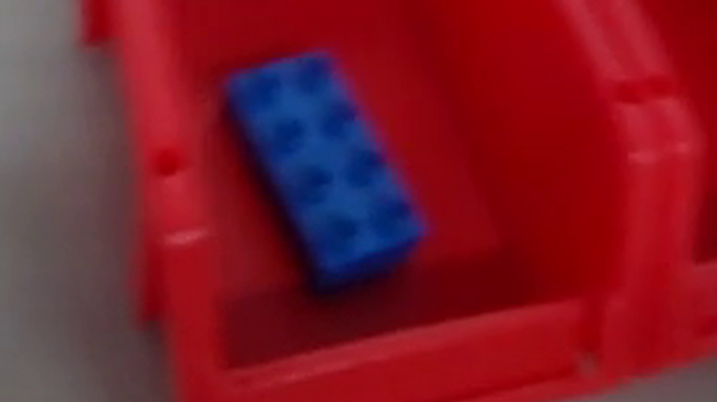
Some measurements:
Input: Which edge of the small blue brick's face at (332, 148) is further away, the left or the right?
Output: Right.
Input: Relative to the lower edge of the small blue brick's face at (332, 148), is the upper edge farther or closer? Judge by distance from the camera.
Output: Farther.
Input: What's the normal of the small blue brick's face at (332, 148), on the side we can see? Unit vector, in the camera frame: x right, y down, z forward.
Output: [0.19, -0.45, -0.87]
